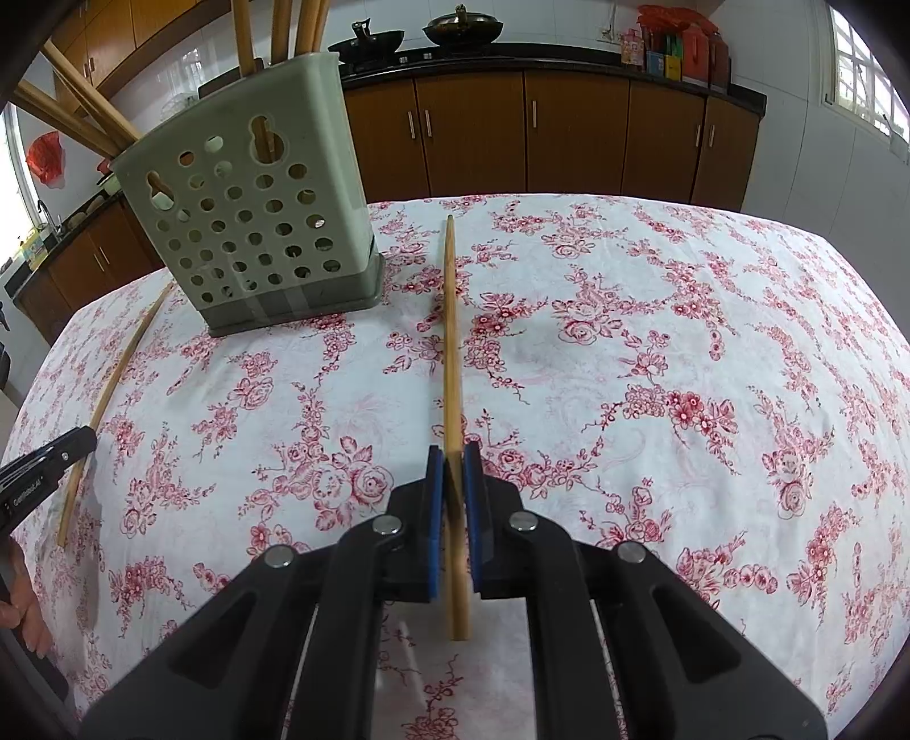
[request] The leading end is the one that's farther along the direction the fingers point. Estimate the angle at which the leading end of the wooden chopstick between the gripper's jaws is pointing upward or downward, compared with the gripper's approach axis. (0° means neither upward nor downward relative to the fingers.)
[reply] Up by 36 deg
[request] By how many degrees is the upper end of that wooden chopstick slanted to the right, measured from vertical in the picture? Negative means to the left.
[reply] -1
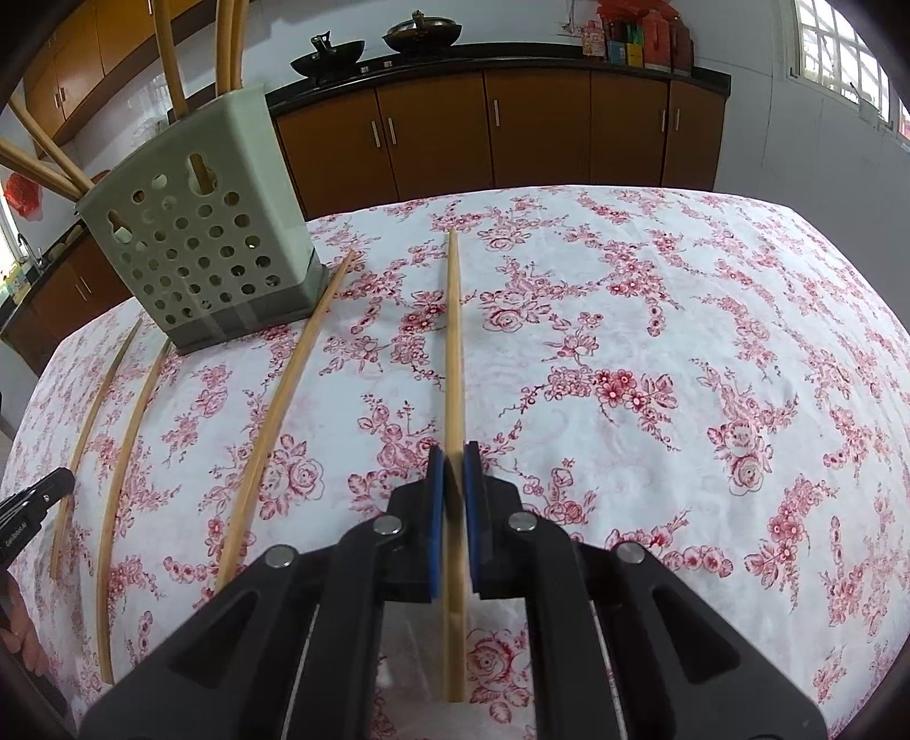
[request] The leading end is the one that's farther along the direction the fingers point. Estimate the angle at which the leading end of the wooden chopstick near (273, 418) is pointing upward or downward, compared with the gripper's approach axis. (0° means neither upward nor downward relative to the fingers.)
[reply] Up by 36 deg
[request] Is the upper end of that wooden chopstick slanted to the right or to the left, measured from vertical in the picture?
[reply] Right
